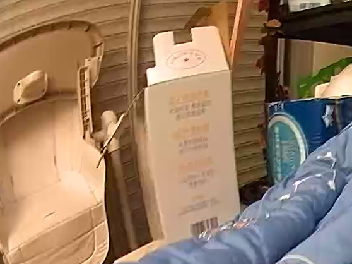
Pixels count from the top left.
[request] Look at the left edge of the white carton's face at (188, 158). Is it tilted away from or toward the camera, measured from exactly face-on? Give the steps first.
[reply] Normal (right, down, forward): x=0.18, y=-0.01, z=-0.98
Result: toward
